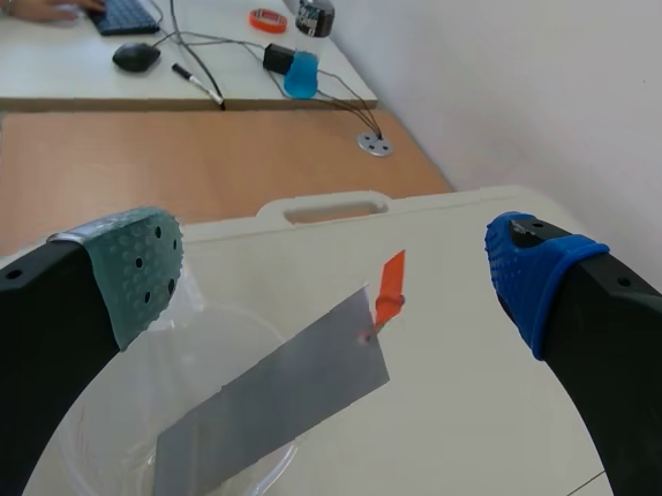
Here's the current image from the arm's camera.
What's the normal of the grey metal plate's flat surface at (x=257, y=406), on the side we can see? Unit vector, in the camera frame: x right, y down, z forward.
x=-0.71, y=-0.41, z=-0.58

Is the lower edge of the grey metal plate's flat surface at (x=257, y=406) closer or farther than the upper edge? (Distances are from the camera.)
Closer.

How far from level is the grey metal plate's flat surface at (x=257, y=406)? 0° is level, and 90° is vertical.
58°.

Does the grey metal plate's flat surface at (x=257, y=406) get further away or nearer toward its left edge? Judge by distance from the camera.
Further away.

